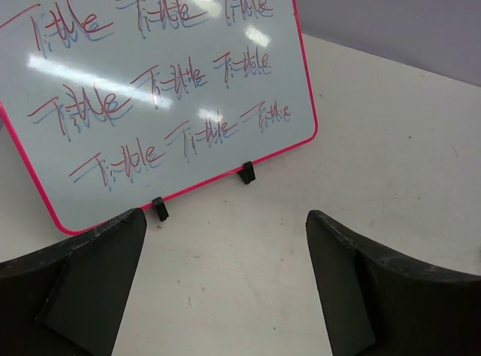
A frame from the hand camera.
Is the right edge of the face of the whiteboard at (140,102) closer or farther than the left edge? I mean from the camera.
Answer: farther
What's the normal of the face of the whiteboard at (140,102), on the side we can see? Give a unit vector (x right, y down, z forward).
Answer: x=0.46, y=0.15, z=-0.87
